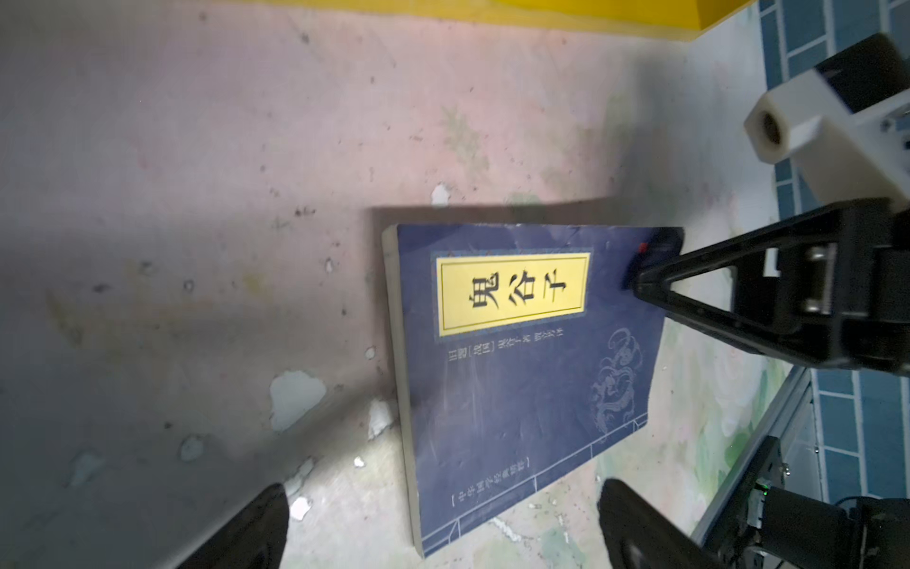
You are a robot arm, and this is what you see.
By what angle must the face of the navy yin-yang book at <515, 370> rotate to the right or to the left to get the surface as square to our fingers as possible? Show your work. Normal (right, down, forward): (0.55, 0.06, -0.84)
Fingers: (-0.05, -0.38, 0.92)
Result: turn it 31 degrees left
